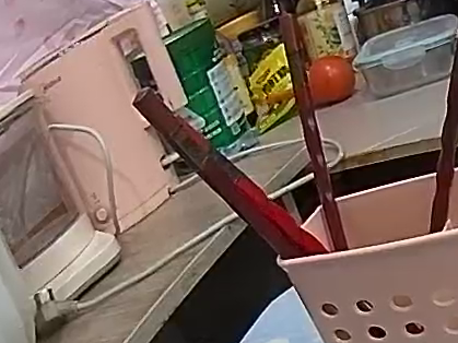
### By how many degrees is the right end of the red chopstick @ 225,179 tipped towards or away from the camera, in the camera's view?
23° away

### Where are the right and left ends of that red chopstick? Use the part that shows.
316,264 and 139,94

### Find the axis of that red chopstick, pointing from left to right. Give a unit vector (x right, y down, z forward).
(0.68, 0.63, 0.37)

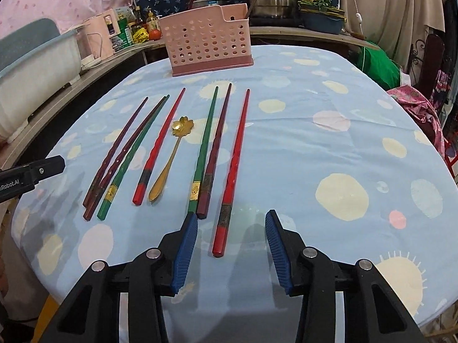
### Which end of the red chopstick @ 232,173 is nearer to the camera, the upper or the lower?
lower

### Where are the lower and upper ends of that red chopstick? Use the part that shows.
216,257 and 248,89

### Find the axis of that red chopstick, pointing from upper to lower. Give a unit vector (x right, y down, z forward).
(-0.15, 0.74, -0.65)

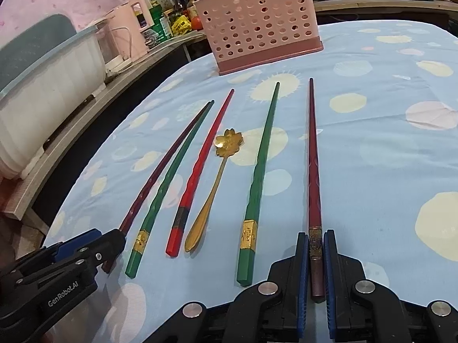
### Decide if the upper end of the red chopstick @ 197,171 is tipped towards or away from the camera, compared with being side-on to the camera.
away

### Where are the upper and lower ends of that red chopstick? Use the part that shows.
233,89 and 170,256

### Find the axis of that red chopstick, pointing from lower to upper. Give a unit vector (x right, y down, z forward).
(0.18, -0.68, 0.71)

